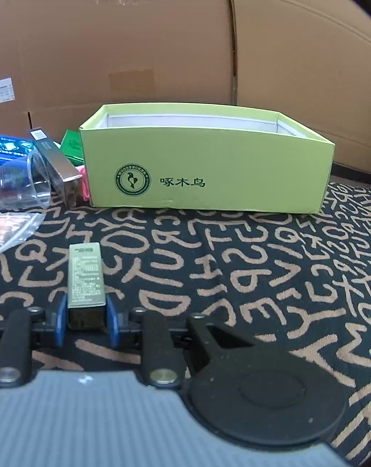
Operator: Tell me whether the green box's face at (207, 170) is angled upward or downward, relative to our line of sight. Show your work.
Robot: Normal (right, down, forward): x=0.11, y=0.56, z=-0.82
Result: Down
